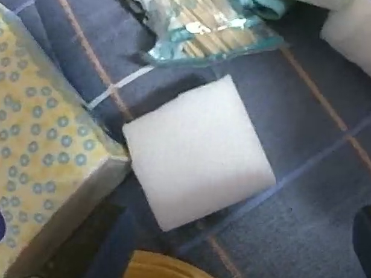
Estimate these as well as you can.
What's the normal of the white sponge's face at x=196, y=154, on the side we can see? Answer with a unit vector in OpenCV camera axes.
(-0.12, -0.11, -0.99)
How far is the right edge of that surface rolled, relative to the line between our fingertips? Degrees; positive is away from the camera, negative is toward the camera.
1
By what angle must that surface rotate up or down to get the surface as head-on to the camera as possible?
turn it 4 degrees down
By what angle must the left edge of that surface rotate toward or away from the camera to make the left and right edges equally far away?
turn it 5 degrees toward the camera
